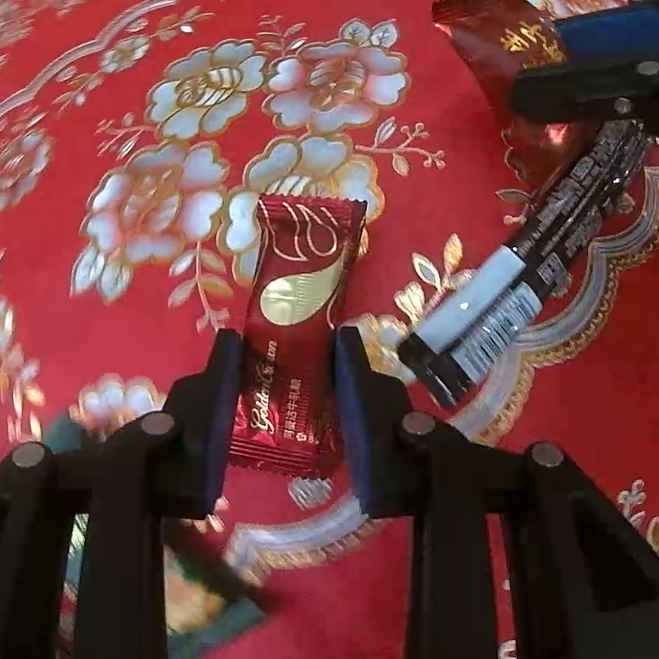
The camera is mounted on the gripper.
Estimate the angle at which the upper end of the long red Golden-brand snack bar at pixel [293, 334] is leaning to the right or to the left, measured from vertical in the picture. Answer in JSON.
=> {"direction": "right", "degrees": 7}
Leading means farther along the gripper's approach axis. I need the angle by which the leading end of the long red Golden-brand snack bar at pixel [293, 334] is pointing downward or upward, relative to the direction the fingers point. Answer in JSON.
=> {"direction": "up", "degrees": 57}
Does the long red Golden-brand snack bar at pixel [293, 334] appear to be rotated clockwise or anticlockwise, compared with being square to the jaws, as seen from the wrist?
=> Clockwise.
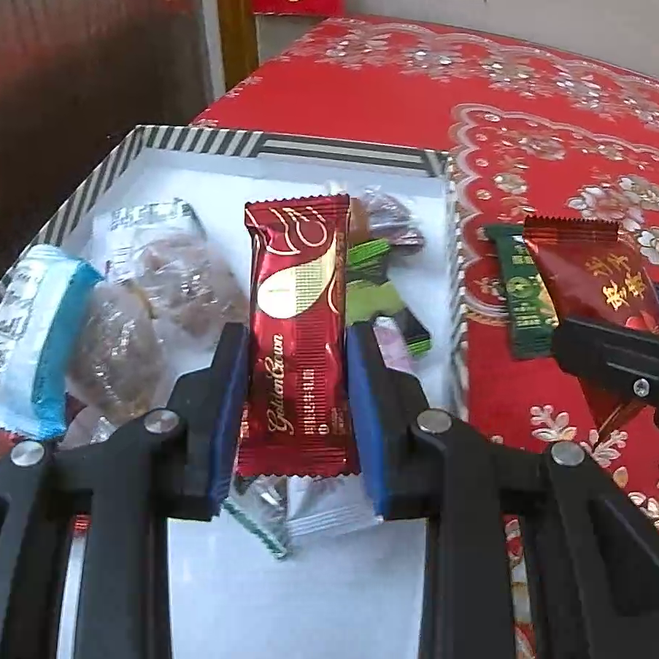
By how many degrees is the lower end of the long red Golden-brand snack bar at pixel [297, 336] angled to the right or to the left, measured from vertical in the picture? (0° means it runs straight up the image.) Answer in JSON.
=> {"direction": "left", "degrees": 2}
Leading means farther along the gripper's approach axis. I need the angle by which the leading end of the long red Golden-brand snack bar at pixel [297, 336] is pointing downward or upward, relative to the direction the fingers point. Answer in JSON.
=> {"direction": "up", "degrees": 47}
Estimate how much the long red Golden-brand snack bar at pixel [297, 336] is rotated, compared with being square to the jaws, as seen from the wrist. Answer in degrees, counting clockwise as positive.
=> 2
